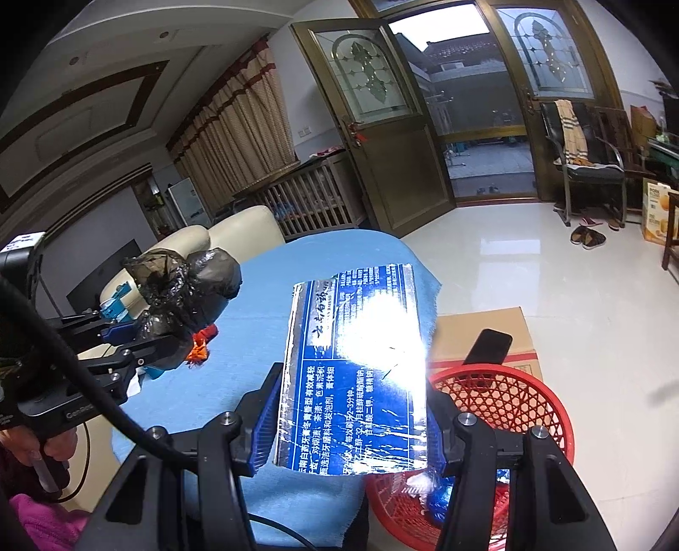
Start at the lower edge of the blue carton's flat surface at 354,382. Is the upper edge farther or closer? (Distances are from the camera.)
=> farther
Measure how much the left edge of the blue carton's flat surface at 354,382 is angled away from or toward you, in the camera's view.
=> 9 degrees away
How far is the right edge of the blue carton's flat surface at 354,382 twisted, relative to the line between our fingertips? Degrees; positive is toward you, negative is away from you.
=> 11
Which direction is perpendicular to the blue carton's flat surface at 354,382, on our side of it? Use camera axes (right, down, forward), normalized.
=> (-0.20, -0.59, -0.78)
